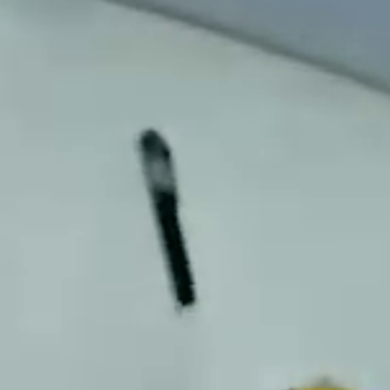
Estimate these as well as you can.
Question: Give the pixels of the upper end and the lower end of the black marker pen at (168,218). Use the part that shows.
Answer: (149,129) and (185,307)

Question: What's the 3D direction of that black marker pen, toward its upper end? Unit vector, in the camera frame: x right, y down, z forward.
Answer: [-0.20, -0.81, 0.55]

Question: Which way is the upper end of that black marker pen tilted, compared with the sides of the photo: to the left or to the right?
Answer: Left.

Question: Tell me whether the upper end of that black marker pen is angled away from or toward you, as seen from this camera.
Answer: Away.

